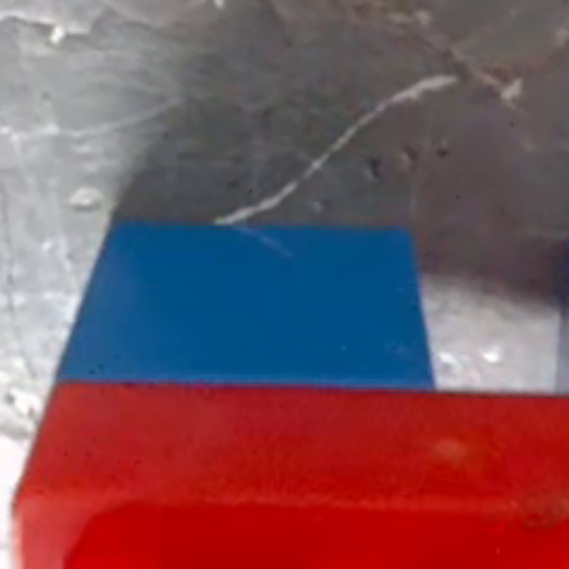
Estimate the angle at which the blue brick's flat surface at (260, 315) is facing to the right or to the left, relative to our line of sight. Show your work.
Normal (right, down, forward): [0.02, -0.90, -0.44]
Result: to the right by 2 deg

